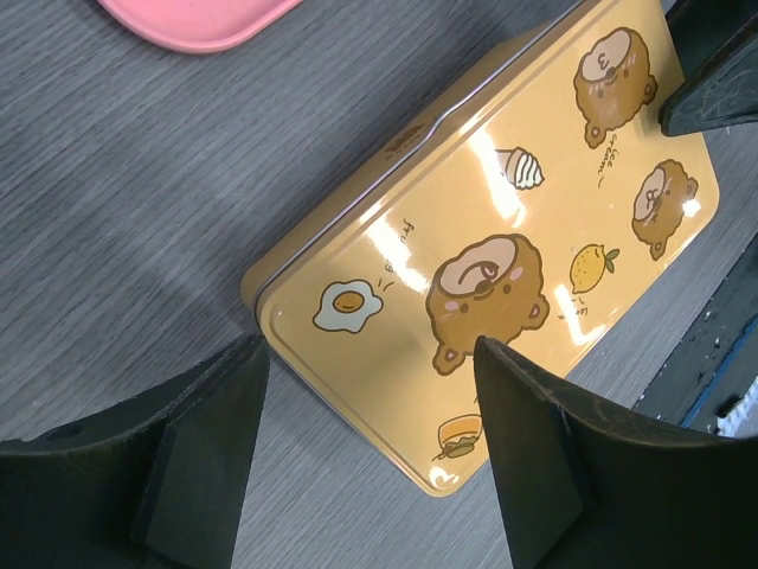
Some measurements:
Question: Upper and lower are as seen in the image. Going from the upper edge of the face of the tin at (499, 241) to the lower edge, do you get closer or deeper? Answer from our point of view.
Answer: Deeper

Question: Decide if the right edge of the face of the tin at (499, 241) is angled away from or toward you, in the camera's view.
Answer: Away

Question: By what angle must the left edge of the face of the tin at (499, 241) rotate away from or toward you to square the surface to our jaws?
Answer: Turn it 21 degrees away from me

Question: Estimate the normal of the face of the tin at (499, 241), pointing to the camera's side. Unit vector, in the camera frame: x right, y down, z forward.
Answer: (0.37, 0.23, -0.90)

